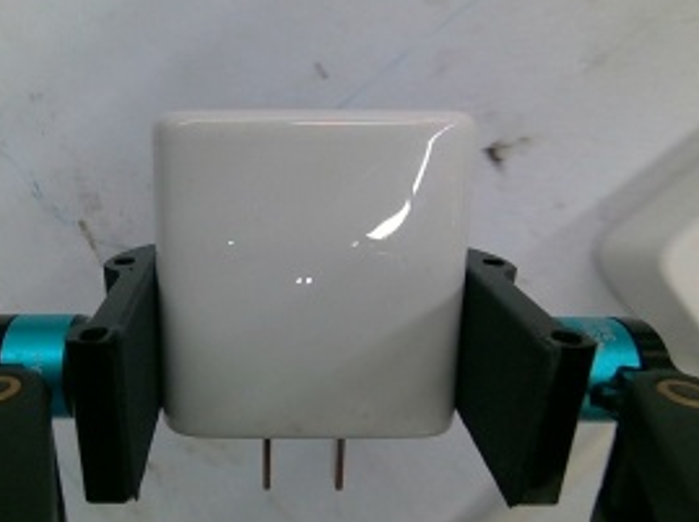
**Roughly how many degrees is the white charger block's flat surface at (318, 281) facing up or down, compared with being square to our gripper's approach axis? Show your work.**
Normal (right, down, forward): x=0.17, y=0.16, z=-0.97
Fingers: x=-0.16, y=-0.26, z=0.95
Result: up by 6°

